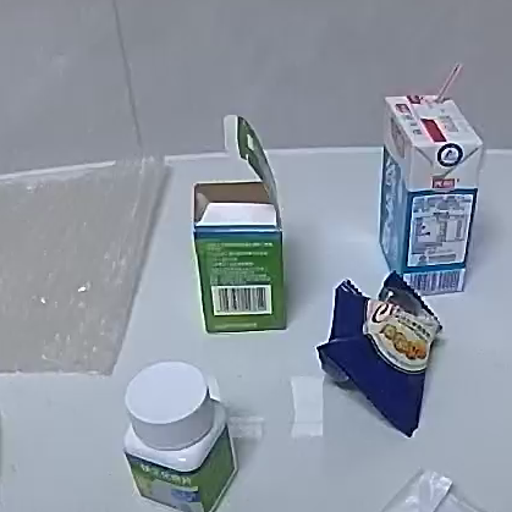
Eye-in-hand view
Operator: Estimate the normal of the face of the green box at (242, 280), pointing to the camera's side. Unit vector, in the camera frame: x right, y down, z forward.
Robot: (-0.03, 0.61, -0.80)
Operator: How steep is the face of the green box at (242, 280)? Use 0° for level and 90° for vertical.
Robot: 90 deg
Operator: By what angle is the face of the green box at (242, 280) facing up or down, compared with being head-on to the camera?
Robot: down by 39 deg
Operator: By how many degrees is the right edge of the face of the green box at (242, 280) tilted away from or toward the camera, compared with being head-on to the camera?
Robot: toward by 3 deg
